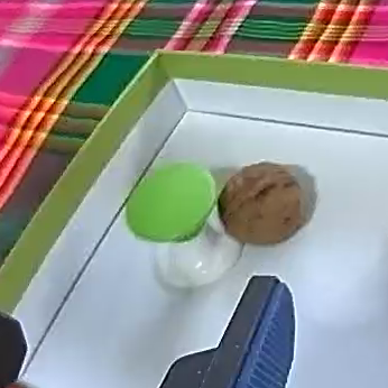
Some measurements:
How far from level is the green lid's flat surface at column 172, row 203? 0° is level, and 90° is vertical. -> 3 degrees
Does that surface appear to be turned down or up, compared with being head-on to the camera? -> up
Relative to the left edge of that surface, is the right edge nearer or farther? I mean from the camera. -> nearer
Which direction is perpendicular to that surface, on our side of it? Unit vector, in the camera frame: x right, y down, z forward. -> x=-0.34, y=-0.59, z=-0.73
